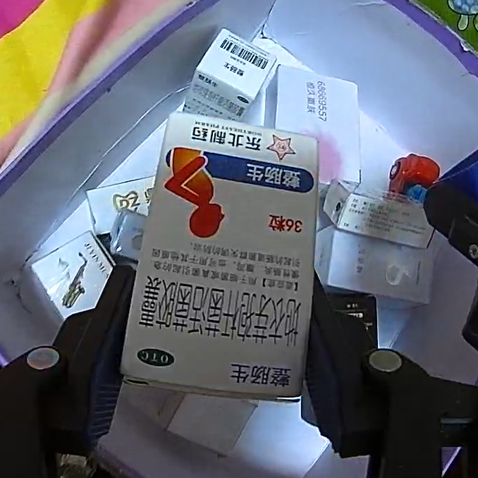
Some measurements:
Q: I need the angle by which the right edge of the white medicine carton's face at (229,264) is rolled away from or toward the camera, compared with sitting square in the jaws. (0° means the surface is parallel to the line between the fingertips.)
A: away by 4 deg
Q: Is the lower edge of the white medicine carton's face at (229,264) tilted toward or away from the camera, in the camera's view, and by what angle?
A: toward by 7 deg
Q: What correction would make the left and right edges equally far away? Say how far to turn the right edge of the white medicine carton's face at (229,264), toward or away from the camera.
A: turn it toward the camera by 7 deg
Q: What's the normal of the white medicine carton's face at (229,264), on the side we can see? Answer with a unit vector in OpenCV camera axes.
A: [0.14, -0.18, -0.97]
